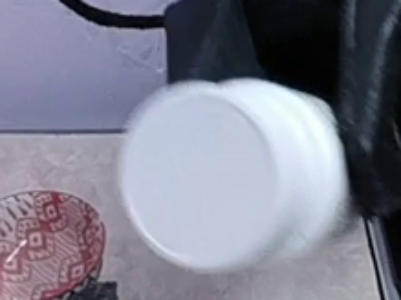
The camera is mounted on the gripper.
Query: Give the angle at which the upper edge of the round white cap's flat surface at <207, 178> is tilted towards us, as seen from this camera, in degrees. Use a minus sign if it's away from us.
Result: 4
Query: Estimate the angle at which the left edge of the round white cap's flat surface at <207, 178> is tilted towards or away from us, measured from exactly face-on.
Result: away from us by 21°
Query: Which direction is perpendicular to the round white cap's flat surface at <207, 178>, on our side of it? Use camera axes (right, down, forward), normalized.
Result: x=-0.37, y=0.02, z=-0.93
